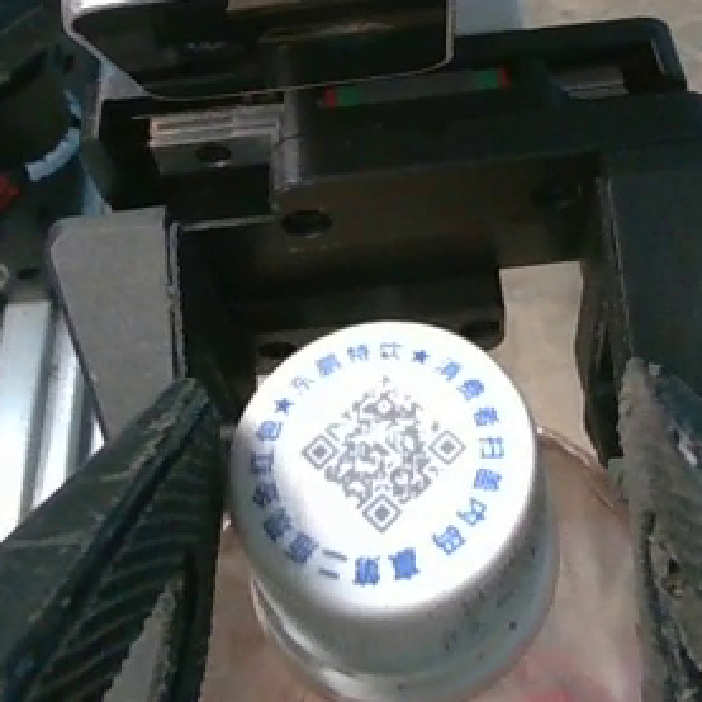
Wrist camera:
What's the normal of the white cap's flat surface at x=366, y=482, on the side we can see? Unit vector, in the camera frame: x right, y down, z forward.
[-0.14, -0.43, -0.89]
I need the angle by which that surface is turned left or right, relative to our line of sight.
left by 8 degrees
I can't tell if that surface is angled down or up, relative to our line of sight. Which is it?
up
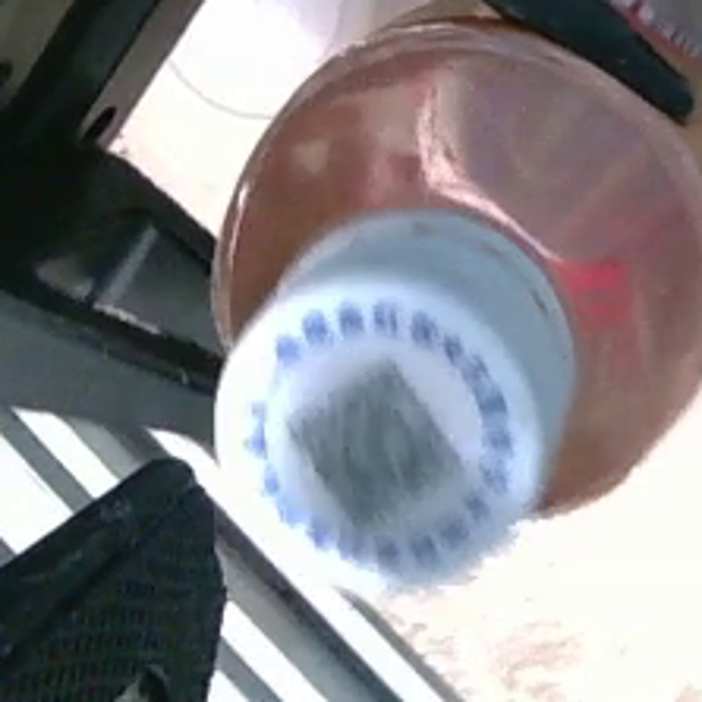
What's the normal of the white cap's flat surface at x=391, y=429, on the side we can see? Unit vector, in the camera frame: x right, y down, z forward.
[-0.23, 0.30, -0.93]
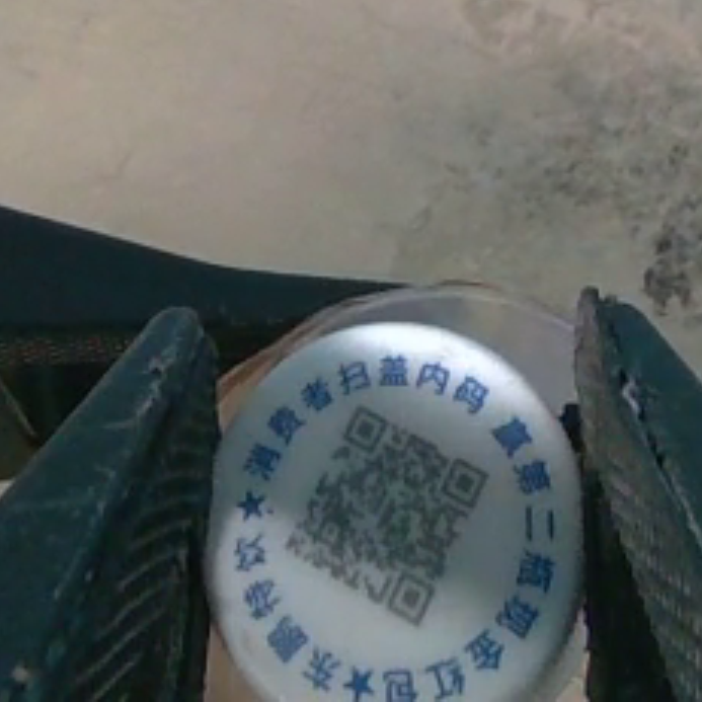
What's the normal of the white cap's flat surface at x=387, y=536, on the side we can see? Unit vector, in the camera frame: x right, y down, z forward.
[-0.09, -0.25, -0.96]
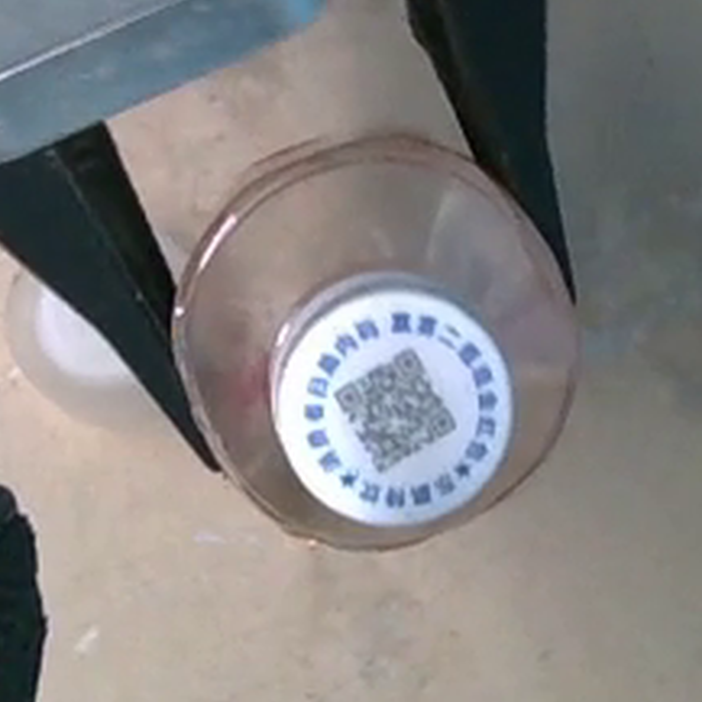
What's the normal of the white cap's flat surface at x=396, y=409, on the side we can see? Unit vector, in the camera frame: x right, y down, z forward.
[0.02, 0.16, -0.99]
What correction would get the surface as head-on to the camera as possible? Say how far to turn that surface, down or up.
turn it up by 12 degrees
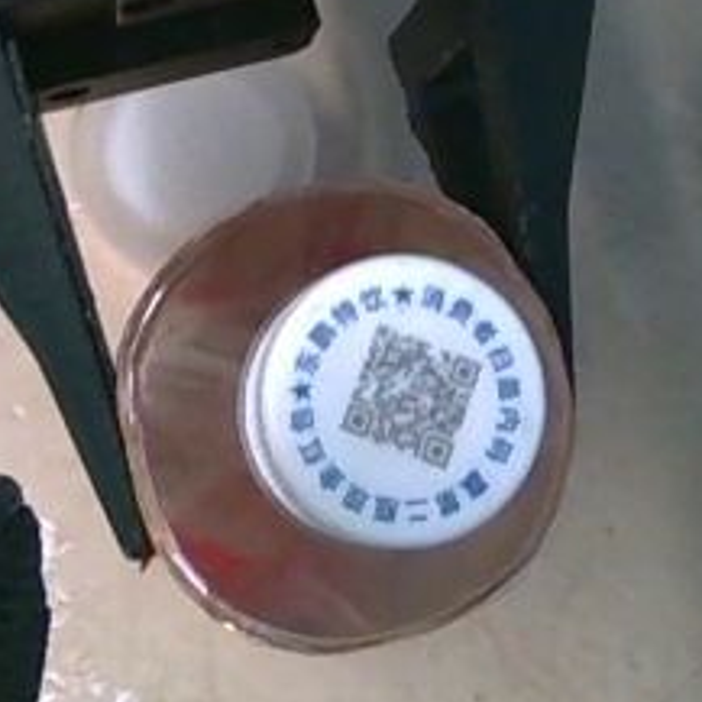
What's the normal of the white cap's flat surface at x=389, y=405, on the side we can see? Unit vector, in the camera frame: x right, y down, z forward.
[0.10, -0.04, -0.99]
